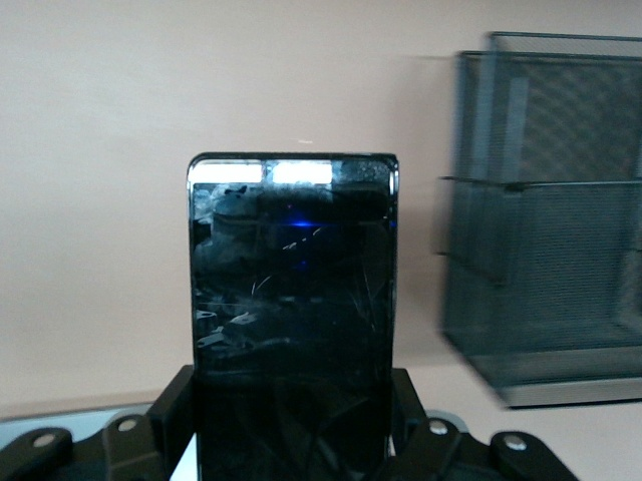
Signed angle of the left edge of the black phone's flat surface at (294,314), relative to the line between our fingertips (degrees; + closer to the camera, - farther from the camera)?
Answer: -2
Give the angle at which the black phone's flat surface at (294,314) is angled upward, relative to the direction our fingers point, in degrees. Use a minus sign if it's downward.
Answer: 3
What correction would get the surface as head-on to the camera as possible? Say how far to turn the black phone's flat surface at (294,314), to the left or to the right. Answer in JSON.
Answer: {"turn": "right", "degrees": 6}
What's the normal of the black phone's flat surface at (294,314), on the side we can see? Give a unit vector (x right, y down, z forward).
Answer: [-0.03, 0.06, -1.00]
